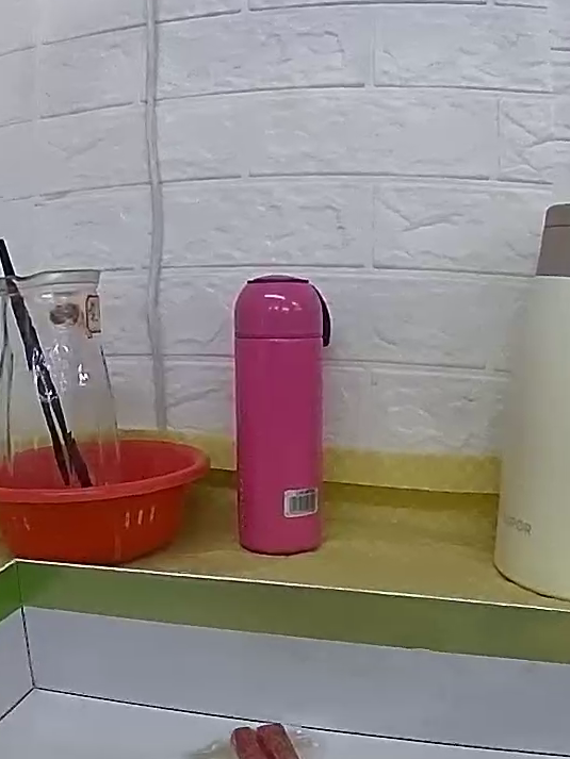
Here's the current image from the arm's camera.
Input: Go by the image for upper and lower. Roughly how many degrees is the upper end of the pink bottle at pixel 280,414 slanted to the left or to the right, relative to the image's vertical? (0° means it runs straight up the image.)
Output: 1° to the right
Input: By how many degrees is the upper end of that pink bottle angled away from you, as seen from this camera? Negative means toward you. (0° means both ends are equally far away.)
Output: -7
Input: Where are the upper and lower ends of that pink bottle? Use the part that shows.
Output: 282,276 and 278,554
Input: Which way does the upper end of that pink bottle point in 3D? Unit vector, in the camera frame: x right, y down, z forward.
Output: [0.02, -1.00, -0.07]
